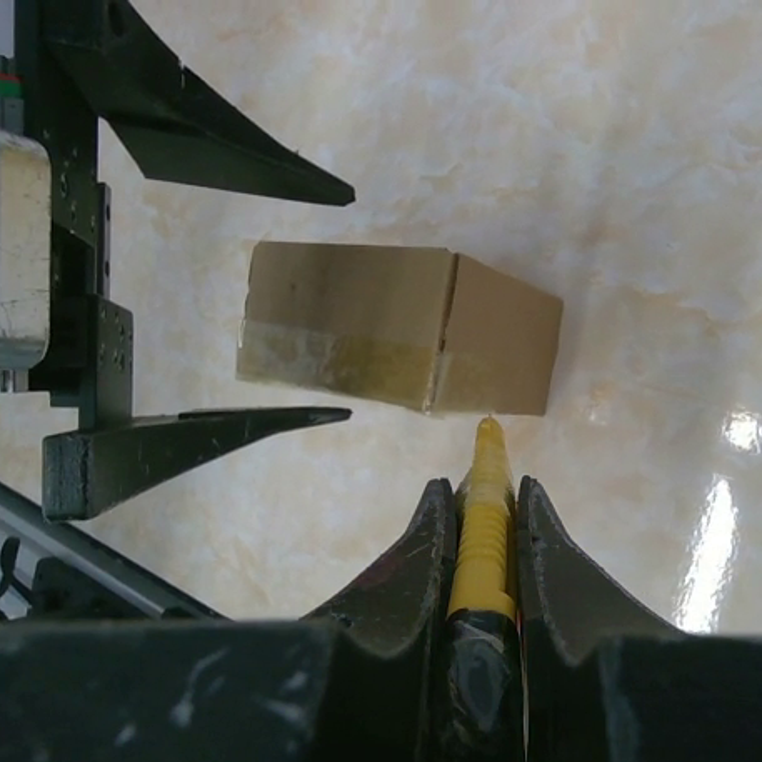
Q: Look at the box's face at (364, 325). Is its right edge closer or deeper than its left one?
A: closer
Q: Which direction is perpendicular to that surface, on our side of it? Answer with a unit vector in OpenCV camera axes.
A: x=-0.63, y=-0.07, z=-0.77
